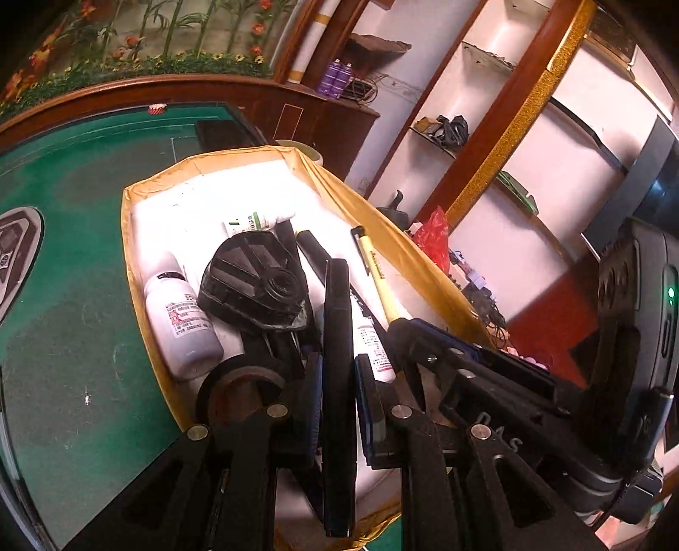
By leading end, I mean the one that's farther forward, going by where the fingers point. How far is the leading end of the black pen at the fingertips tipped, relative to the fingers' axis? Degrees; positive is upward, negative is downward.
36

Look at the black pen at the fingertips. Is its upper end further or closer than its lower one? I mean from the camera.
further

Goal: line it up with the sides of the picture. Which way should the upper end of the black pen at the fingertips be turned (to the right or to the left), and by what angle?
0 degrees

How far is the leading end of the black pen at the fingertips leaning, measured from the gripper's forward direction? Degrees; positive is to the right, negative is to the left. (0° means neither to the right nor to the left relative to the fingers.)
0

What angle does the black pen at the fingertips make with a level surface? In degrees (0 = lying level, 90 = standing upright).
0 degrees

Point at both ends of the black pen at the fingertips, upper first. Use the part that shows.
(338, 258) and (340, 536)

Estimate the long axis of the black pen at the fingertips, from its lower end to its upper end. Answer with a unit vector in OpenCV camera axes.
[-0.01, -0.74, 0.67]

